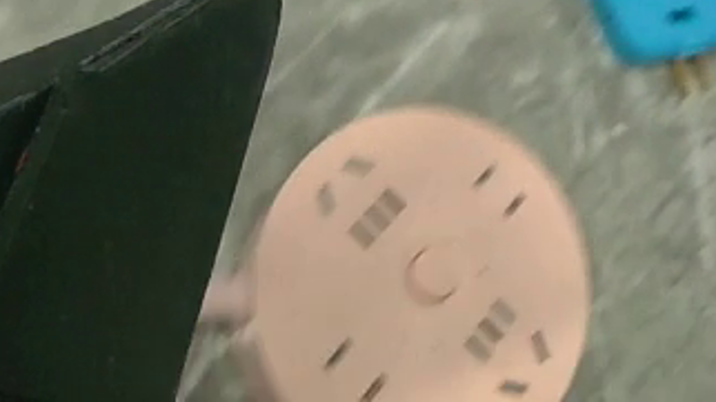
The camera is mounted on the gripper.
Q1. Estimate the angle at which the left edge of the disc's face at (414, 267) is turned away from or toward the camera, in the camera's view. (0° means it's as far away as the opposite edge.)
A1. Toward by 19°.

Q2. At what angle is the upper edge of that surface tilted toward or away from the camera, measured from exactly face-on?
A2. Away by 13°.

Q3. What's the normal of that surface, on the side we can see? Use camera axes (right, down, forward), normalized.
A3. (0.26, -0.27, -0.93)

